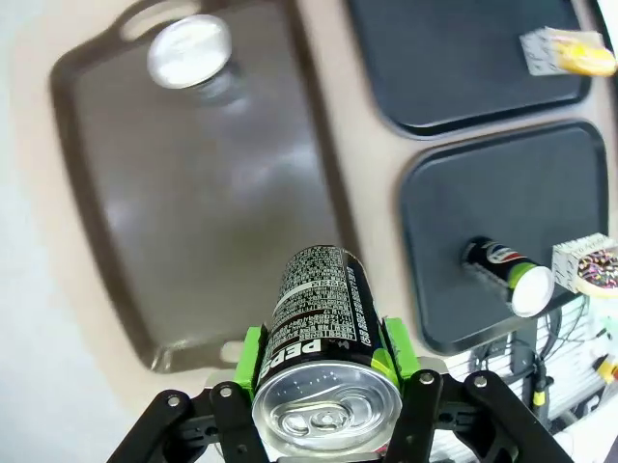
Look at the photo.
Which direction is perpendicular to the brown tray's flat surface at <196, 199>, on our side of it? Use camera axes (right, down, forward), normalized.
(0.06, 0.24, -0.97)
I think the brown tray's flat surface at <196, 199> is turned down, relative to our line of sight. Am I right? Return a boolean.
true
